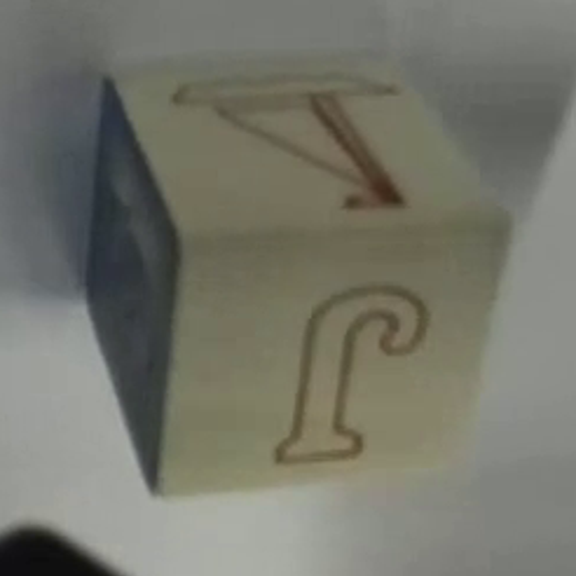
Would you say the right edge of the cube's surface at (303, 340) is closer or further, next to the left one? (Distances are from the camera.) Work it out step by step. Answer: Normal (right, down, forward): (0.32, 0.55, -0.78)
Result: further
